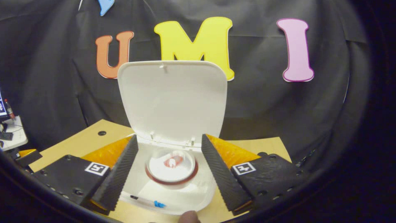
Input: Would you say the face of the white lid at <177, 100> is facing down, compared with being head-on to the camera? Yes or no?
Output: yes
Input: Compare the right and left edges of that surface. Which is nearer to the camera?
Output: right
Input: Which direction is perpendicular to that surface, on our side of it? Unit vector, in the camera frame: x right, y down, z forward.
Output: (-0.13, 0.54, -0.83)
